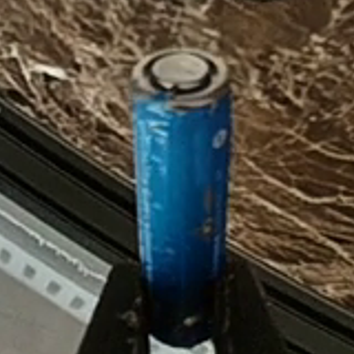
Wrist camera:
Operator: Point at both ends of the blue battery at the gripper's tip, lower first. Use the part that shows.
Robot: (x=176, y=346) and (x=184, y=49)
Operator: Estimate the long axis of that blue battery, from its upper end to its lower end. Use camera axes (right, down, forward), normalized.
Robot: [-0.01, 0.73, 0.69]
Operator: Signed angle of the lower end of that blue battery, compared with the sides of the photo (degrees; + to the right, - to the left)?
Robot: -1
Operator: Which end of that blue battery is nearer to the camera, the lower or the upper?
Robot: Upper.
